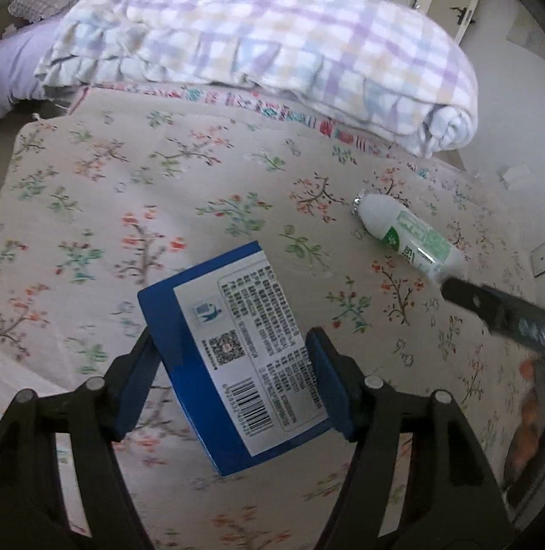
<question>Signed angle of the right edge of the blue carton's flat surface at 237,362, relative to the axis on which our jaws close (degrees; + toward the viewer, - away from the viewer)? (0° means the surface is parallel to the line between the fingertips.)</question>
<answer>-5</answer>
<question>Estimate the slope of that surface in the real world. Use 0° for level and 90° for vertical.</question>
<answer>9°.</answer>
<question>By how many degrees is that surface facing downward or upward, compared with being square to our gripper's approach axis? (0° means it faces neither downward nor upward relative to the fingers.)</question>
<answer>32° upward.</answer>
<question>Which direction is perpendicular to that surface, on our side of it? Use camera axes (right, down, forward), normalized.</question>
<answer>[0.24, -0.25, -0.94]</answer>
